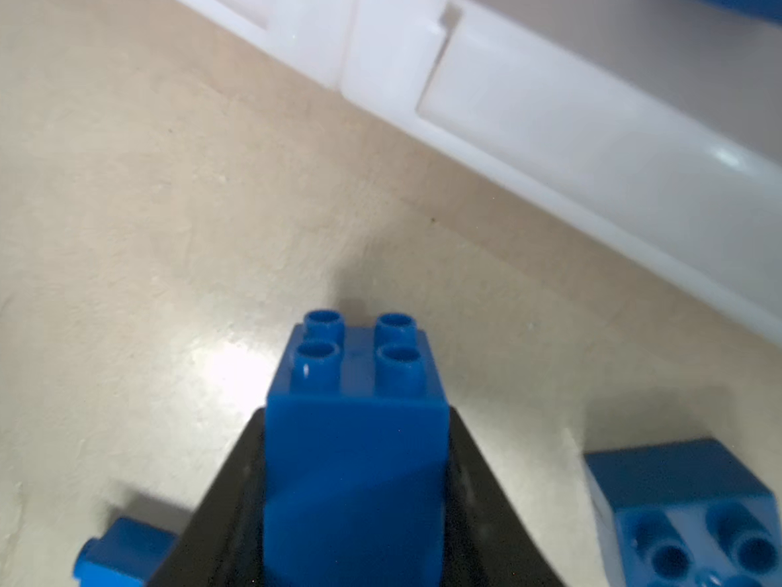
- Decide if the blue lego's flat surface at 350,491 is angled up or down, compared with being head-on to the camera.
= down
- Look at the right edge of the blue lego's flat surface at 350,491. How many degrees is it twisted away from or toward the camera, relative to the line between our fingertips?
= toward the camera by 2 deg
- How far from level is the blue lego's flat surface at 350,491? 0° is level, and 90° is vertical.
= 8 deg
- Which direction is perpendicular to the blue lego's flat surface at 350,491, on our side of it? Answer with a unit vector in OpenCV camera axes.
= [0.06, 0.22, -0.97]
